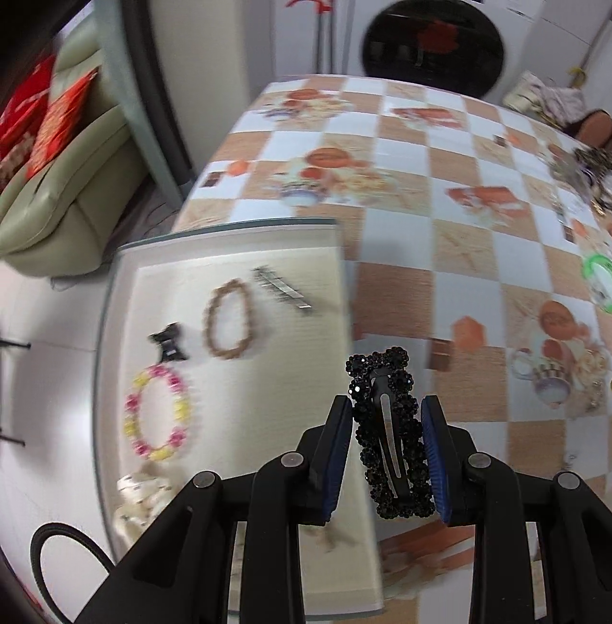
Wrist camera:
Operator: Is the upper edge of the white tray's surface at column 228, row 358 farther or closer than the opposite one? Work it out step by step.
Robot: Normal (right, down, forward): [-0.08, -0.41, -0.91]
Result: Farther
